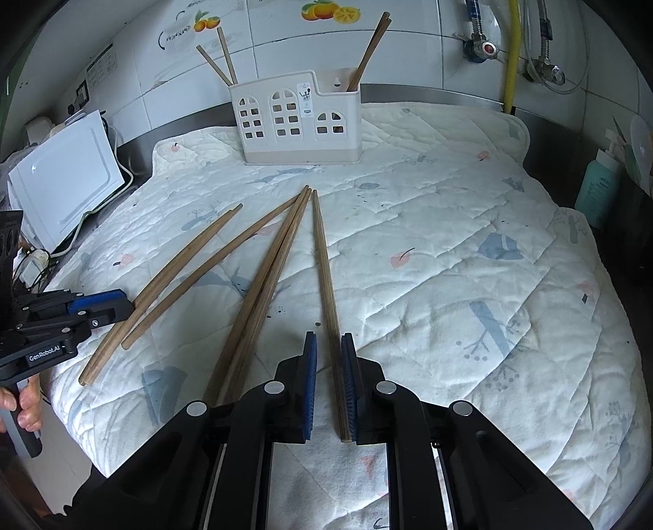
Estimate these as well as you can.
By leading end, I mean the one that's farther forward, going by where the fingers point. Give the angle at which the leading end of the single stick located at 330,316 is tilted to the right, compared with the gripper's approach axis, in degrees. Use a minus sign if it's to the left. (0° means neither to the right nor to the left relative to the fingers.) -6
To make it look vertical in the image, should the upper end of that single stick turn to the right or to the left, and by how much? turn it right by 7°
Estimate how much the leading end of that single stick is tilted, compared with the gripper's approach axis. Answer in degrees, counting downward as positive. -30
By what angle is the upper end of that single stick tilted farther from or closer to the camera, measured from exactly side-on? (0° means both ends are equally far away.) farther by 48°
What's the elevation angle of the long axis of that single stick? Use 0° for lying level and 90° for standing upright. 0°
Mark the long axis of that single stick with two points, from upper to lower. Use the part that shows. 314,190 and 346,442
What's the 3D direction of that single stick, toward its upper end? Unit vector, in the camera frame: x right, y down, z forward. (-0.09, -0.67, 0.73)
